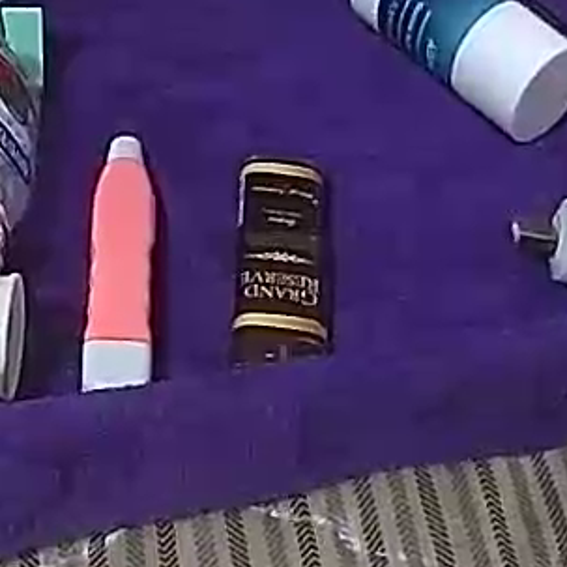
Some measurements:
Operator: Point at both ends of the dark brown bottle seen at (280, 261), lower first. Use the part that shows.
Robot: (284, 363) and (276, 159)
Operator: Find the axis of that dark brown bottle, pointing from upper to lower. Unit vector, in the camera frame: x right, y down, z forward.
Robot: x=0.03, y=0.74, z=-0.67
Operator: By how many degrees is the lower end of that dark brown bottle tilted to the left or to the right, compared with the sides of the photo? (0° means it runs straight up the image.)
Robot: 2° right
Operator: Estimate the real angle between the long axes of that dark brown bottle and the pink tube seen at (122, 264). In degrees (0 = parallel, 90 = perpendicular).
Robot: 2°
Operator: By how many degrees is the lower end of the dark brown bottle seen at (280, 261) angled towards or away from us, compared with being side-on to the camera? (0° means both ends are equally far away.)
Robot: 44° towards
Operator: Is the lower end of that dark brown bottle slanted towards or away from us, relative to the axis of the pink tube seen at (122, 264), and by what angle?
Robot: 0°
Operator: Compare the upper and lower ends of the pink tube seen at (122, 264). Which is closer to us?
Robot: Lower
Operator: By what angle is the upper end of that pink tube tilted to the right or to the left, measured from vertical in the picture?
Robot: 2° right
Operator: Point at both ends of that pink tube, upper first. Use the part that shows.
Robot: (125, 135) and (117, 393)
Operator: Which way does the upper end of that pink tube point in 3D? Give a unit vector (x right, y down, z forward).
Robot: x=-0.07, y=-0.74, z=0.67
